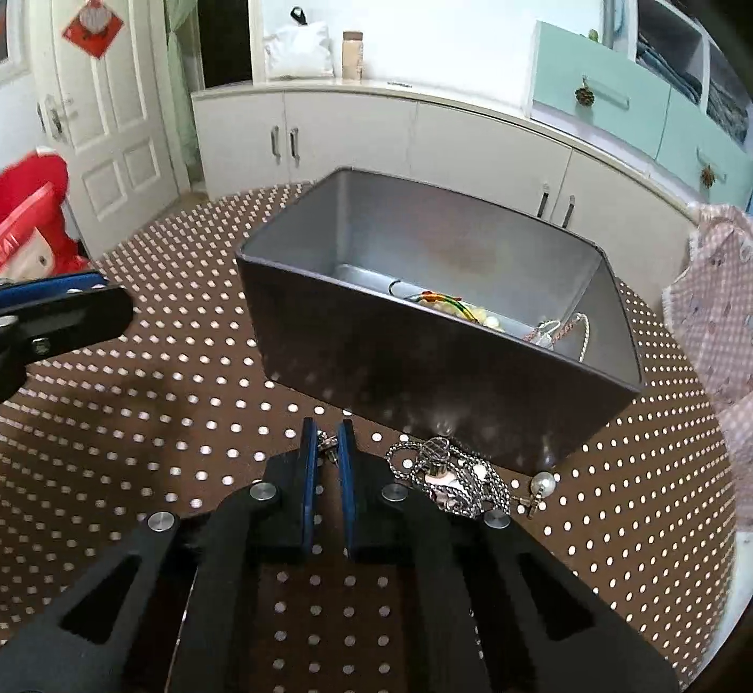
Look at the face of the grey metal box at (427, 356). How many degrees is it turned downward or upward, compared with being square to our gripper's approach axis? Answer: Down by 36 deg.
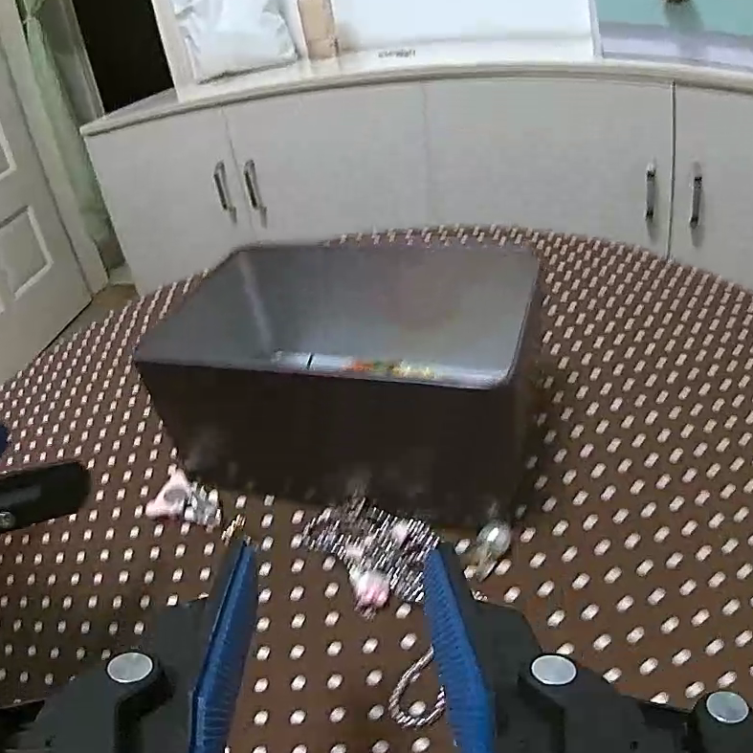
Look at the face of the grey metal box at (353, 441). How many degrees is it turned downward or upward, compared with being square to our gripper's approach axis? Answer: Down by 29 deg.
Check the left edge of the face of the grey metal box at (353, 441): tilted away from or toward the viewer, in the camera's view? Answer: Away.
